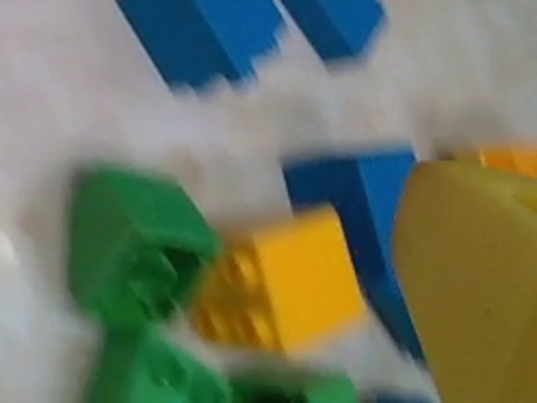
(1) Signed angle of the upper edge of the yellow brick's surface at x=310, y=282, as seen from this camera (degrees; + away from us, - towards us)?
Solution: 2
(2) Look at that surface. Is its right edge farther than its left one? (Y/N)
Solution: Y
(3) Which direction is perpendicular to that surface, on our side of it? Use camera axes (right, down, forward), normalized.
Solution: x=0.75, y=-0.07, z=-0.66
